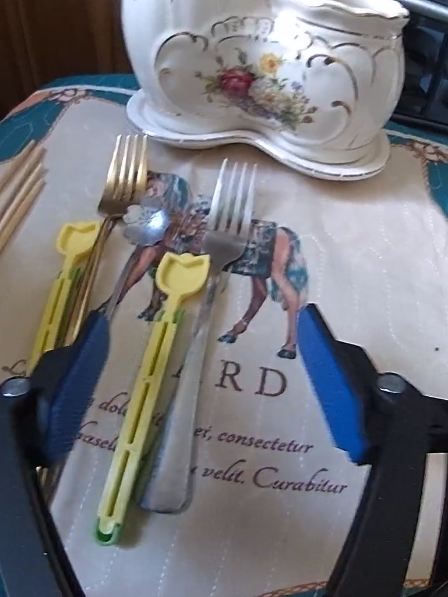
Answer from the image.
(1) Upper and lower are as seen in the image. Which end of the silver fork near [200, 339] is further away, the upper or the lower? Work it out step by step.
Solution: Ends: upper [240, 162]; lower [157, 512]
Axis, lower to upper (right, down, forward): x=0.17, y=-0.84, z=0.51
Result: Upper.
